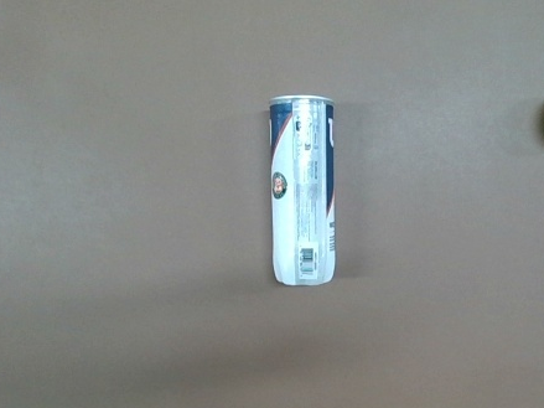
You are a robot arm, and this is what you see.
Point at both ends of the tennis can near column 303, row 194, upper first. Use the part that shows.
column 301, row 95 and column 305, row 285
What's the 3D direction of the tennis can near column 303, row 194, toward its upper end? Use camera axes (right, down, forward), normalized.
(-0.03, -1.00, -0.06)
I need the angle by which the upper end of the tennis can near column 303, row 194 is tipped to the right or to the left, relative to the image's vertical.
Left by 1°.
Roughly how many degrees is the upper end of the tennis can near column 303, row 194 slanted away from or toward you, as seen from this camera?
Toward by 2°.
